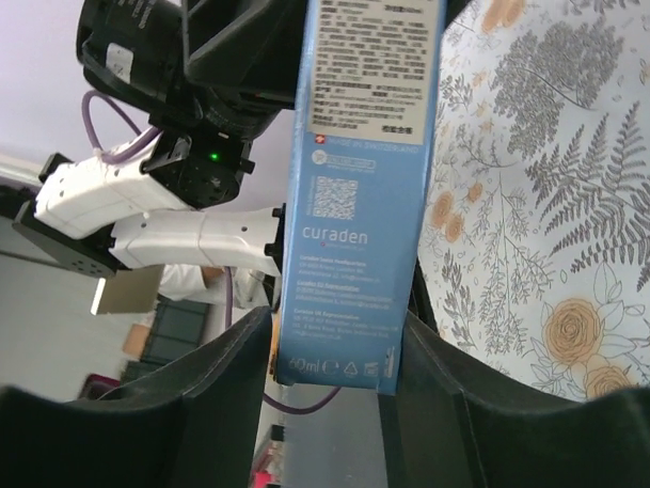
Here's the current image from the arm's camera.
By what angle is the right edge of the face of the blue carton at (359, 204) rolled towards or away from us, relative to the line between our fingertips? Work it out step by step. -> Normal (right, down, forward): x=-0.03, y=0.00, z=-1.00
Line between the fingertips: x=1.00, y=0.00, z=-0.03
Result: 0°
